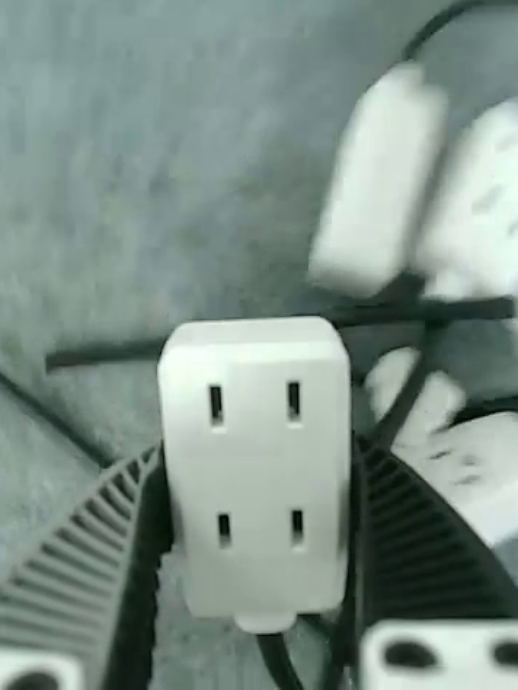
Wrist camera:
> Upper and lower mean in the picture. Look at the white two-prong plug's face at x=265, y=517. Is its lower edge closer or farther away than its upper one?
farther away
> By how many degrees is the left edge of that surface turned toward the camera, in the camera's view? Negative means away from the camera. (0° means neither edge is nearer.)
2
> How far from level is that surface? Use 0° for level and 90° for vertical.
16°
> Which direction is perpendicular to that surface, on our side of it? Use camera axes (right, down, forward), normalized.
x=0.02, y=0.28, z=-0.96
